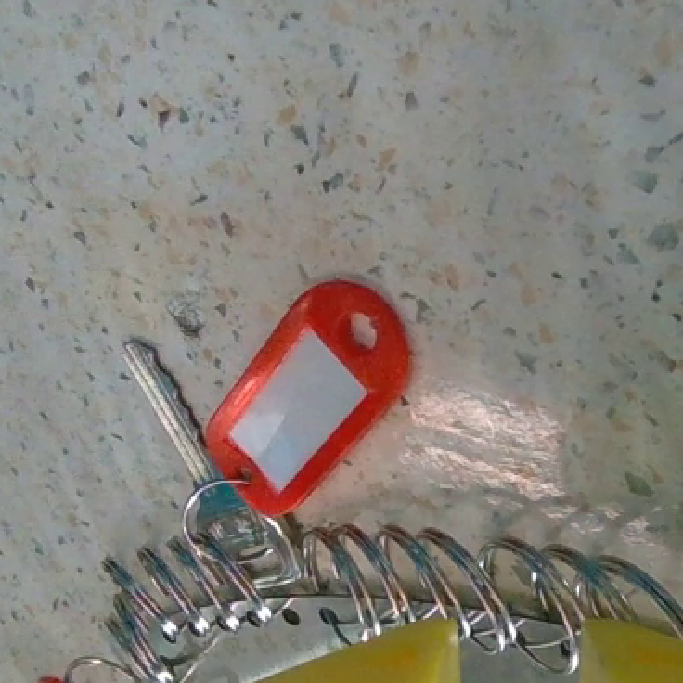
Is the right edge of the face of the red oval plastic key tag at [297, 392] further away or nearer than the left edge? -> nearer
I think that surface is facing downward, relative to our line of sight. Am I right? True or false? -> true
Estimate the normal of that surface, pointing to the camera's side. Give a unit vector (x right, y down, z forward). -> (-0.59, 0.25, -0.77)
